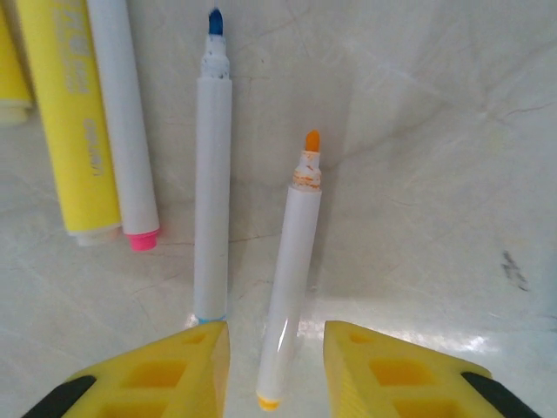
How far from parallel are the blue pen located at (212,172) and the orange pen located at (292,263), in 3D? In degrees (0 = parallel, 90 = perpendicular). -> 5 degrees
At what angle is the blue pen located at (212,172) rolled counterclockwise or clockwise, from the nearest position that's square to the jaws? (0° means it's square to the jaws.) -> clockwise by 4 degrees
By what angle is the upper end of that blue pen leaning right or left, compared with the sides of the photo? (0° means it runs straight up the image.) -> right by 1 degree
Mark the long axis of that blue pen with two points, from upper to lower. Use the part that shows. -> (217,8) and (209,322)
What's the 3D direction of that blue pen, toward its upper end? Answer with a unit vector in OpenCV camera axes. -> (0.06, -0.98, -0.21)
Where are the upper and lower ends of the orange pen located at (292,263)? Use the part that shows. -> (315,130) and (267,409)
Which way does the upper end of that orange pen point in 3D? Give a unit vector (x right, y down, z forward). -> (0.15, -0.96, -0.24)
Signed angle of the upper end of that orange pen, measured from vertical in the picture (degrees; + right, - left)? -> 10
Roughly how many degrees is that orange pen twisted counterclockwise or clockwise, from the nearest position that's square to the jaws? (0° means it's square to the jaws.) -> clockwise by 9 degrees
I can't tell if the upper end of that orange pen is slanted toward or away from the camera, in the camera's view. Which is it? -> toward
